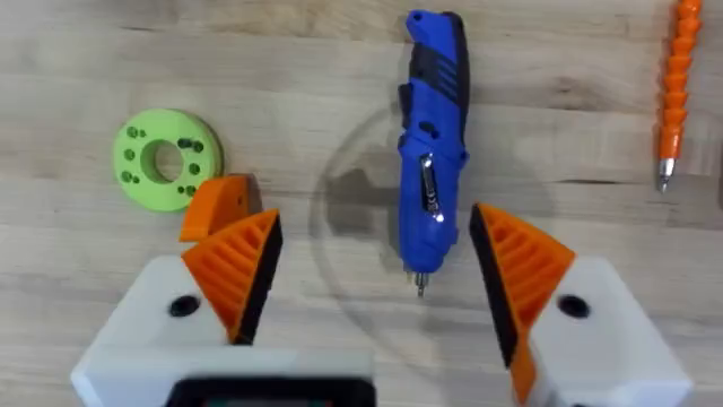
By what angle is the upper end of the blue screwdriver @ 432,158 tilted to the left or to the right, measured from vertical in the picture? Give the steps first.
Ends: upper 442,10; lower 422,296
Result: right by 4°
